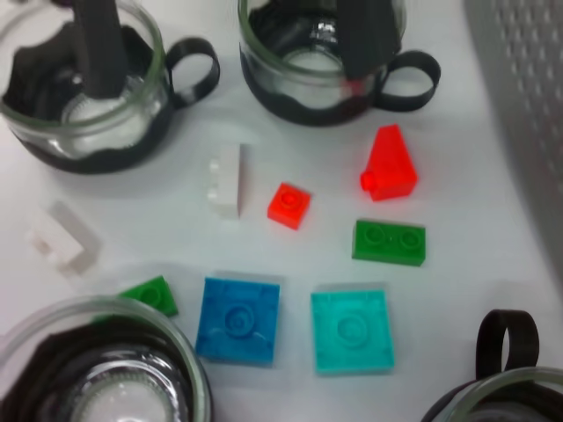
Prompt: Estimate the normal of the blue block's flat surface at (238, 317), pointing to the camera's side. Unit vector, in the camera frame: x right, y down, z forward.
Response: x=-0.01, y=-0.32, z=-0.95

